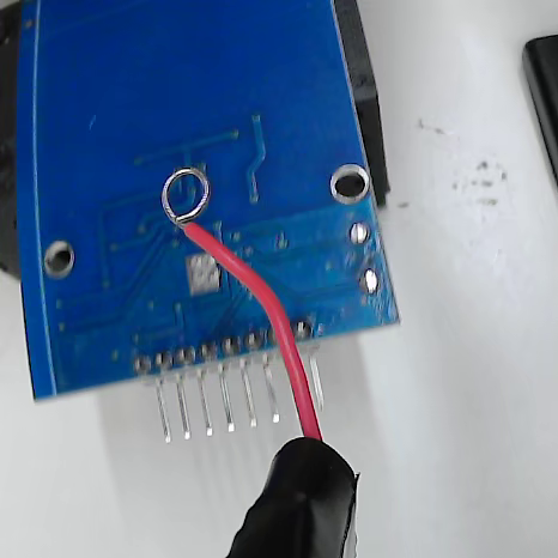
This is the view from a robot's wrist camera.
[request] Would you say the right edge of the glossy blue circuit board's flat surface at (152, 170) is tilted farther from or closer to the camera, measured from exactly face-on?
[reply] Closer
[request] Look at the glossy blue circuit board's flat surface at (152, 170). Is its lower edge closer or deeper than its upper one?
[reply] Closer
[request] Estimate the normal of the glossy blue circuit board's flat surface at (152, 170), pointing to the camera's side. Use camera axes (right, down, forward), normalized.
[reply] (-0.18, -0.25, -0.95)
